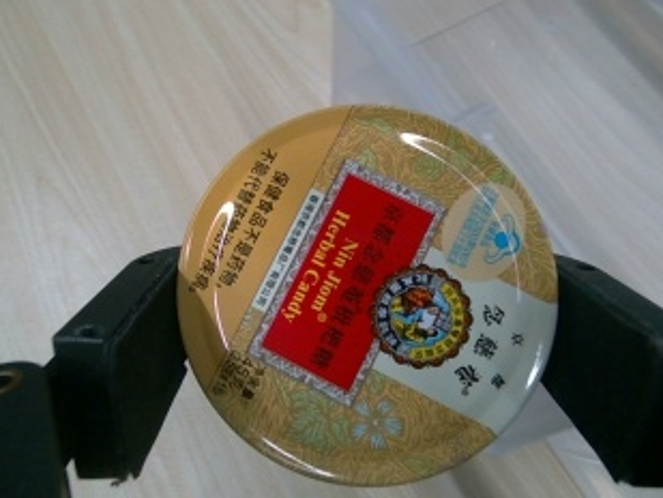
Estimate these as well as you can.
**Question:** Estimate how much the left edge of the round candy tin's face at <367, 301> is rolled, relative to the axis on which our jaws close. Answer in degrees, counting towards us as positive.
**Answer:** -2

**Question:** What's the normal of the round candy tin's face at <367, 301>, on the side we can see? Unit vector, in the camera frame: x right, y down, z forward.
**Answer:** x=0.02, y=-0.10, z=-0.99

